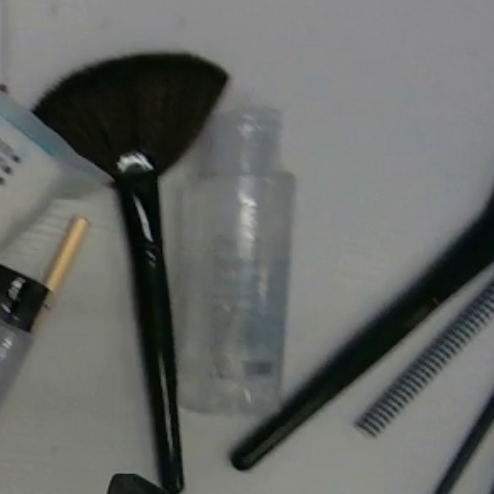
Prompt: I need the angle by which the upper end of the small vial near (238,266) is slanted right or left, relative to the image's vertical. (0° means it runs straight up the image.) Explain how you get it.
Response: Ends: upper (247,105); lower (230,414)
Result: right by 3°

